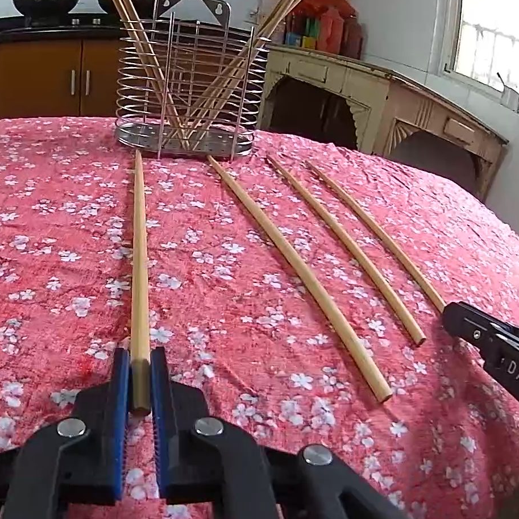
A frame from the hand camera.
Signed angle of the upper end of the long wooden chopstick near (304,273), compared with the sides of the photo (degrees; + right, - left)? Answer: -36
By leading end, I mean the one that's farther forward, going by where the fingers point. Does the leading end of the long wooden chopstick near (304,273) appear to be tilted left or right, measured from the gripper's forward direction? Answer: left
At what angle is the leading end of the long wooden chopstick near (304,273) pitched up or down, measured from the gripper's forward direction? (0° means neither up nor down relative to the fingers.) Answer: 24° up
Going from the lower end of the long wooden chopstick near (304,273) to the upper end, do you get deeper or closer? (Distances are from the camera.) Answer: deeper
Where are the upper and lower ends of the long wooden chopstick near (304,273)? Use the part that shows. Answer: (208,156) and (387,399)
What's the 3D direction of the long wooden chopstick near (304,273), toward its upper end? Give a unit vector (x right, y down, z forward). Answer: x=-0.41, y=-0.60, z=0.69
